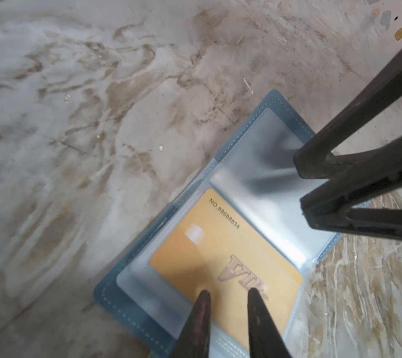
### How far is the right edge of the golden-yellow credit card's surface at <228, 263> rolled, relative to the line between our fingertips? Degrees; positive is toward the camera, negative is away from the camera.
-23

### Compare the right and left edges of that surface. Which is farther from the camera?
the right edge

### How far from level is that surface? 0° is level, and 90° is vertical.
2 degrees

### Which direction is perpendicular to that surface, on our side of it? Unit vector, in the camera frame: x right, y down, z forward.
x=0.28, y=-0.35, z=-0.89

